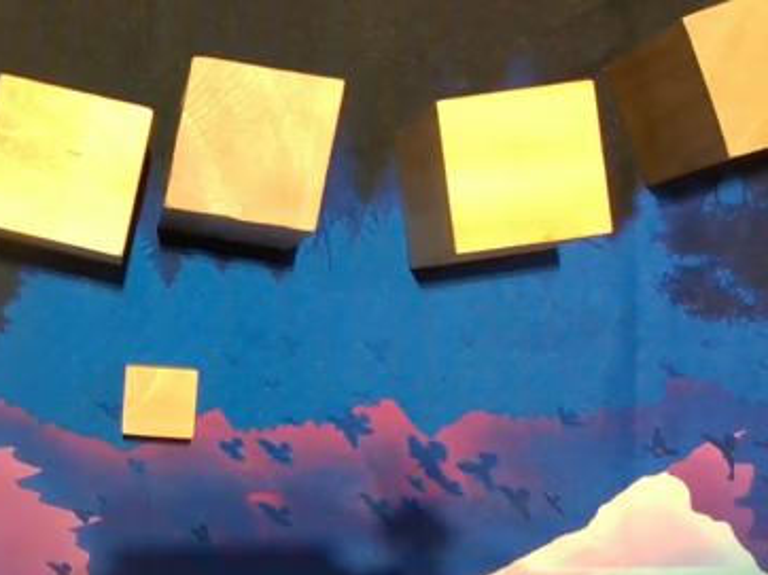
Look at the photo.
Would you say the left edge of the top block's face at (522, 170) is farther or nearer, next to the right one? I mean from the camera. nearer
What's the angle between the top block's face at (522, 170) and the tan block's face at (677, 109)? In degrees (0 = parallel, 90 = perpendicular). 88°
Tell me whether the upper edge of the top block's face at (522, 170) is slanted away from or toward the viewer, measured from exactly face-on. away
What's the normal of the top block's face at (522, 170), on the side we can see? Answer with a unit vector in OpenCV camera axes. [0.28, -0.09, -0.96]
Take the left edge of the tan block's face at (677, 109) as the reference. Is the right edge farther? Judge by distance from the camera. no
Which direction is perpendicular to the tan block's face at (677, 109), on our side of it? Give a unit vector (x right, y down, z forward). [-0.91, 0.33, -0.27]
